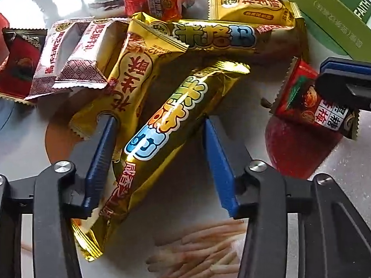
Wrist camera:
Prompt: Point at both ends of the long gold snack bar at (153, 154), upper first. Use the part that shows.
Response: (225, 50) and (75, 250)

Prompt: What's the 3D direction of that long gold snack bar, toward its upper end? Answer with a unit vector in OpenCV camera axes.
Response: x=0.53, y=-0.80, z=0.28

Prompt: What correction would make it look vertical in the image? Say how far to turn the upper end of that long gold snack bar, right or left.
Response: turn it left by 37 degrees

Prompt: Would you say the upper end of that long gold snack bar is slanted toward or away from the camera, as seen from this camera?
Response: away from the camera

